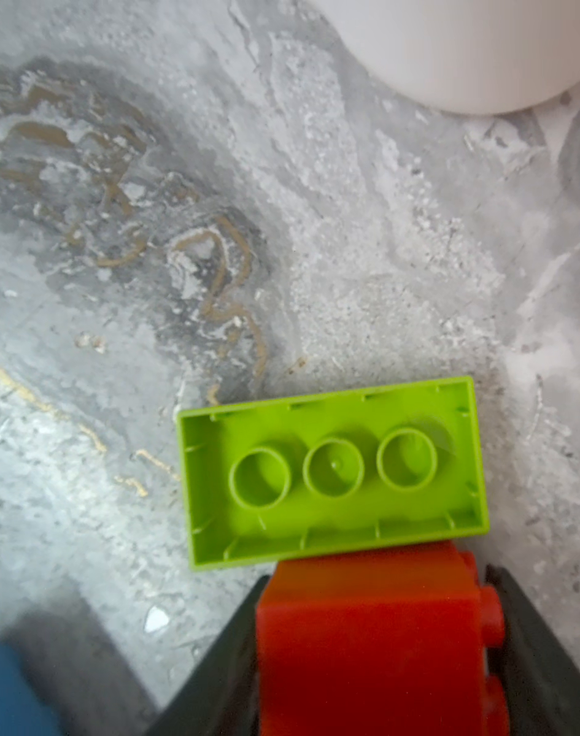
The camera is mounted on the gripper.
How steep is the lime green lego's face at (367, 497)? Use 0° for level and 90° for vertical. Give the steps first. Normal (right, down, forward): (-0.22, -0.03, -0.97)
Up: (-0.19, -0.01, -0.98)
Result: 2 deg
